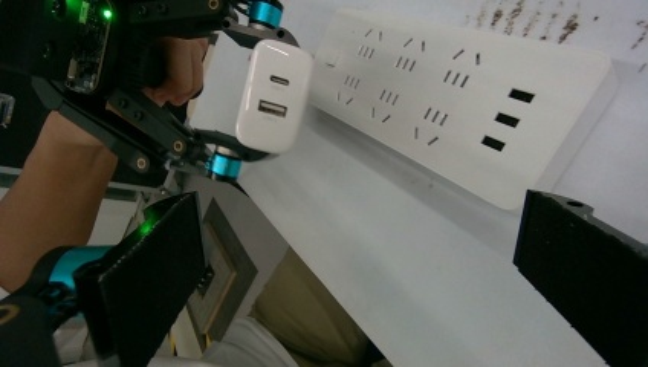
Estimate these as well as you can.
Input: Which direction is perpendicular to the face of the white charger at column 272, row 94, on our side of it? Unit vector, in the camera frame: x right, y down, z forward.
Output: x=0.13, y=0.19, z=-0.97
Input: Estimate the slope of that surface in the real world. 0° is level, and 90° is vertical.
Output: 57°
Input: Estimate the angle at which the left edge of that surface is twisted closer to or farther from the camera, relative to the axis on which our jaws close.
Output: Closer to the camera by 7°
